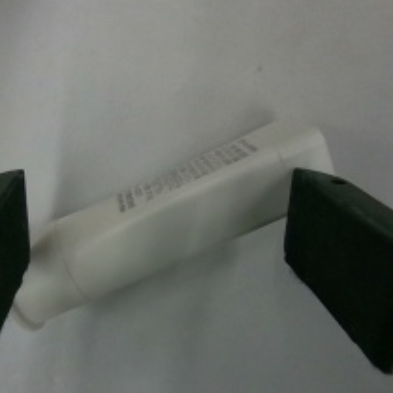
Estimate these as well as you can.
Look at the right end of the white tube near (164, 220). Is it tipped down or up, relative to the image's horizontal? up
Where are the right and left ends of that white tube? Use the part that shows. (325, 140) and (7, 297)
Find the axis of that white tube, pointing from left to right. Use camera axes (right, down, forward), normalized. (0.89, -0.45, 0.08)
